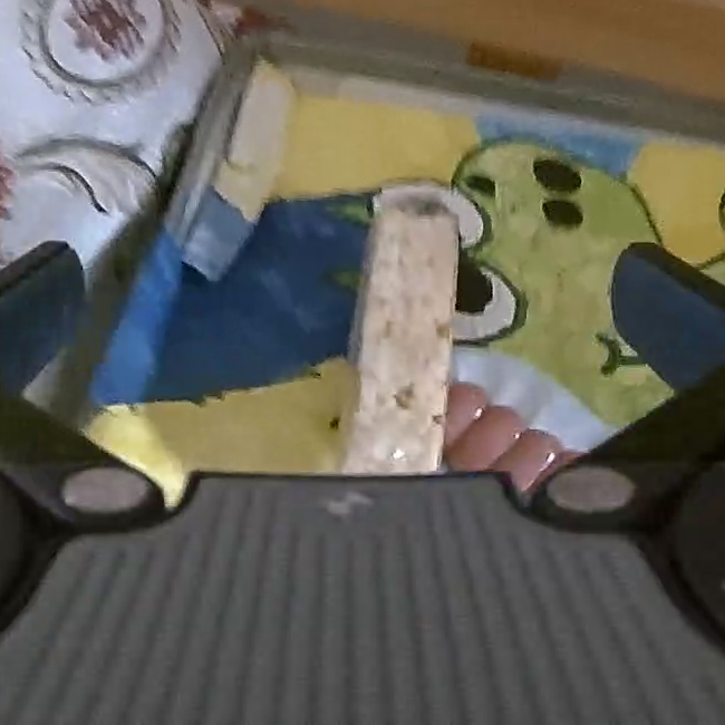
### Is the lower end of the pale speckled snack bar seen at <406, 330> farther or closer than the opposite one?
closer

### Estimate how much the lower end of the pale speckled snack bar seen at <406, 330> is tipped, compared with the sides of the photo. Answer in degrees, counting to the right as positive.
-6

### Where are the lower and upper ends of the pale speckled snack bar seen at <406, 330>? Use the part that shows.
<390, 479> and <421, 180>

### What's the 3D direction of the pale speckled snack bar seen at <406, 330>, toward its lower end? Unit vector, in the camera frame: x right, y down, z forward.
(-0.11, 0.79, -0.60)

